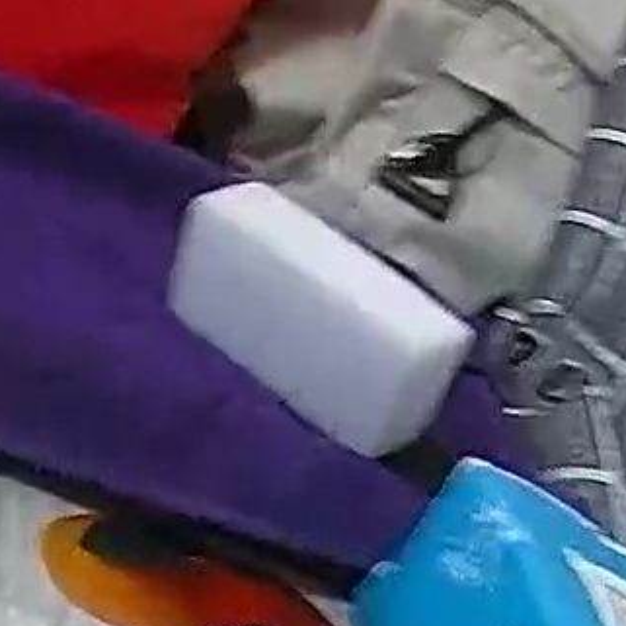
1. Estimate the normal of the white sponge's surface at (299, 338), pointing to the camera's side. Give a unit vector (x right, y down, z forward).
[-0.54, 0.17, -0.82]
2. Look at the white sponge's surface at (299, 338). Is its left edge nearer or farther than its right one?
farther
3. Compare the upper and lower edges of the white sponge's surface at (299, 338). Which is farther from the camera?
lower
